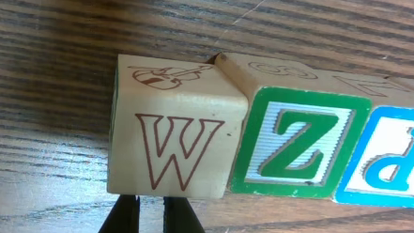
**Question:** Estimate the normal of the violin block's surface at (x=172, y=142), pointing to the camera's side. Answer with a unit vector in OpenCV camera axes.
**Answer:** (0.25, 0.42, -0.88)

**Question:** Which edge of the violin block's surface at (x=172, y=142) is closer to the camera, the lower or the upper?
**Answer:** The upper edge.

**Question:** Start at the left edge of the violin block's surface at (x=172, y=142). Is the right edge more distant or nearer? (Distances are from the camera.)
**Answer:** More distant.

